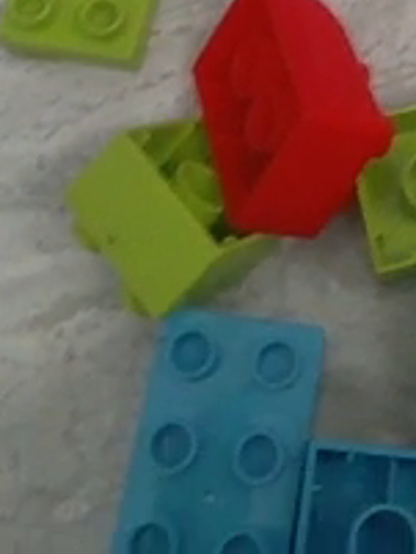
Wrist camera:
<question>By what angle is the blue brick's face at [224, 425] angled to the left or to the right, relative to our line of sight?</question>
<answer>8 degrees to the left.</answer>
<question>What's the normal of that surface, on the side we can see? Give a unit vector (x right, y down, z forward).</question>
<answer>[-0.16, -0.15, -0.98]</answer>
